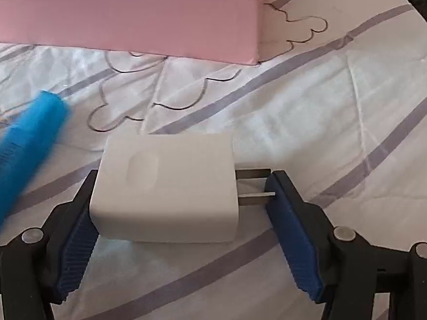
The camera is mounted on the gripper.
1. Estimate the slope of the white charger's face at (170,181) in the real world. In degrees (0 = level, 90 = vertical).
11 deg
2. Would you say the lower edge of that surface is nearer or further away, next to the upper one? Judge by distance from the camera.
Nearer
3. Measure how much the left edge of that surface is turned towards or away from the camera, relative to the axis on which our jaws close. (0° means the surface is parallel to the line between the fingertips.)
4 deg away
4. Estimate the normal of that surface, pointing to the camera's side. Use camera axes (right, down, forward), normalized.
x=0.00, y=-0.63, z=-0.77
